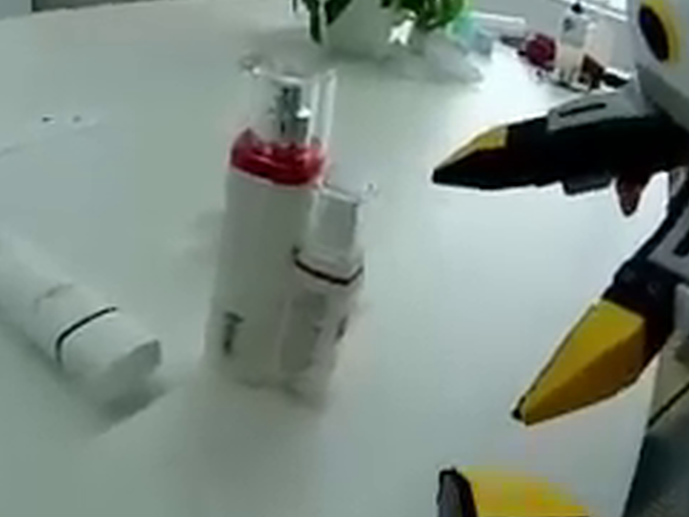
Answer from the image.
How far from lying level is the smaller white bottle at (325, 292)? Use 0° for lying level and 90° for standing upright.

87°.

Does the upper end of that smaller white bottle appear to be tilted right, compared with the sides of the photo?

Yes.

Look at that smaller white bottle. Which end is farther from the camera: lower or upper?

Lower.

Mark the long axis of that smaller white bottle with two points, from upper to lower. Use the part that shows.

(344, 186) and (300, 396)

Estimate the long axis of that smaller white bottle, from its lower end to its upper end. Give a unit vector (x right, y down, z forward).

[0.17, -0.86, -0.49]

